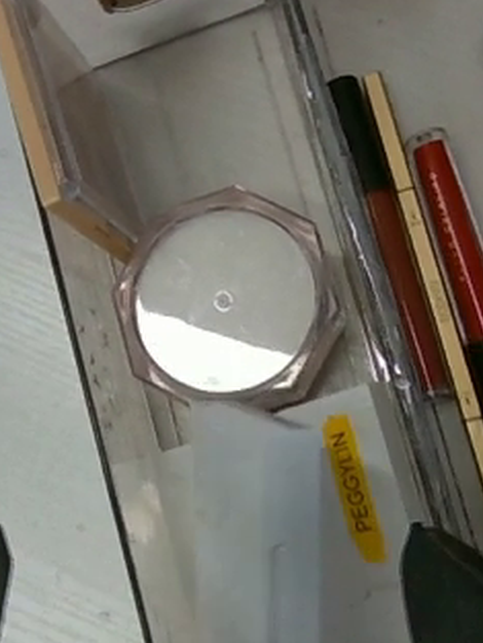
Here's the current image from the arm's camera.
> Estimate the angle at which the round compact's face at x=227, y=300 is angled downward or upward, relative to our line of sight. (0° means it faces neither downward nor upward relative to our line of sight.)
12 deg upward
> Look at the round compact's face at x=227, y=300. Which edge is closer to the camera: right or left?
the right edge
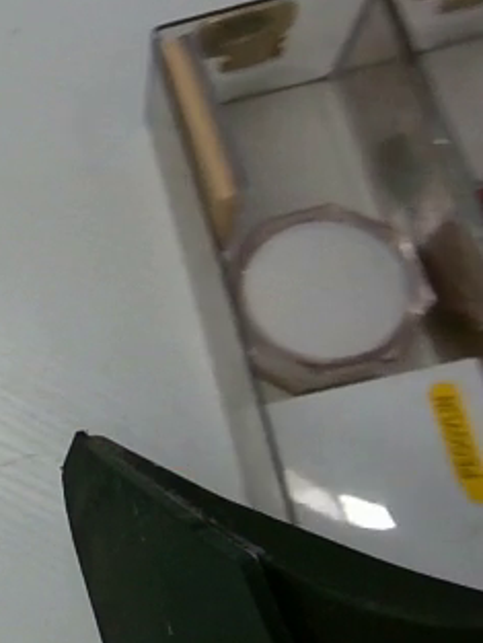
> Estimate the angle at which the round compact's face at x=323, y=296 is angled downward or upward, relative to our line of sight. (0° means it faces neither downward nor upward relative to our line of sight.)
18 deg upward
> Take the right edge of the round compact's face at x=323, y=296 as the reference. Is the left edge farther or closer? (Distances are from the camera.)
closer
